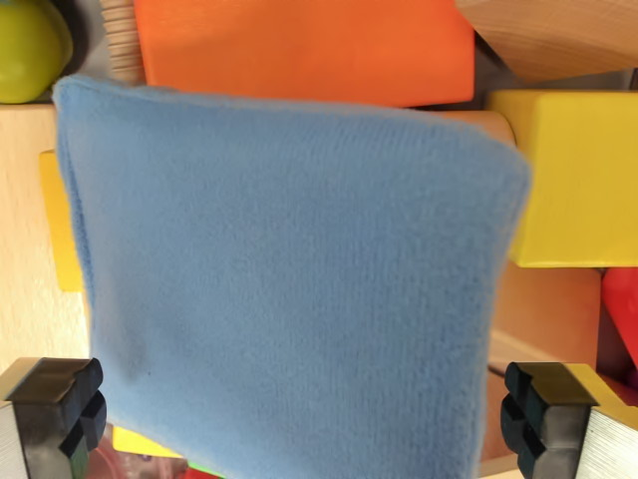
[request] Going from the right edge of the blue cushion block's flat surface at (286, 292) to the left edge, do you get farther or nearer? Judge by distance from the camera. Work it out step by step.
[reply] Normal (right, down, forward): x=-0.52, y=0.17, z=-0.83
Result: Farther
